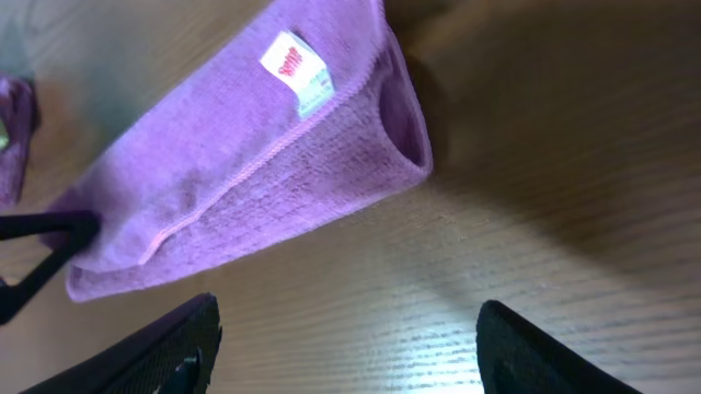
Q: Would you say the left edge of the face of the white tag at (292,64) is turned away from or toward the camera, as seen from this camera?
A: Away from the camera
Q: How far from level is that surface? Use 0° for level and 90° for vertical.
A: 18 degrees
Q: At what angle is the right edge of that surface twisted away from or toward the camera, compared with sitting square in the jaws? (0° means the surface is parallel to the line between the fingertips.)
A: 28 degrees toward the camera
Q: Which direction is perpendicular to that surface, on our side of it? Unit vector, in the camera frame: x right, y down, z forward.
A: x=-0.46, y=0.30, z=-0.83
